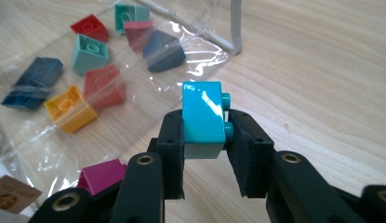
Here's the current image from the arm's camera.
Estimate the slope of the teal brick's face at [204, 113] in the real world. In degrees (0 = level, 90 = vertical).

4°

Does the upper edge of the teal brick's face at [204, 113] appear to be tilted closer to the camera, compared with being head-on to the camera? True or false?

false

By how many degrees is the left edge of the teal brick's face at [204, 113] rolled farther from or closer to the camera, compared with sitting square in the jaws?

3° farther from the camera

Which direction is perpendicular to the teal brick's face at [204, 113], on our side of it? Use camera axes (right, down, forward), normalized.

x=-0.03, y=-0.44, z=-0.90

